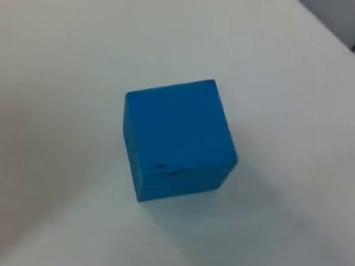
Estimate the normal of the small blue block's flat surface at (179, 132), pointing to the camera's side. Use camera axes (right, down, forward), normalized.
x=0.14, y=-0.39, z=-0.91
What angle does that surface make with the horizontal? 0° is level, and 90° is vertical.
6°.
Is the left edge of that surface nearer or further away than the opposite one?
Nearer.
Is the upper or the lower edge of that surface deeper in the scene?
Upper.
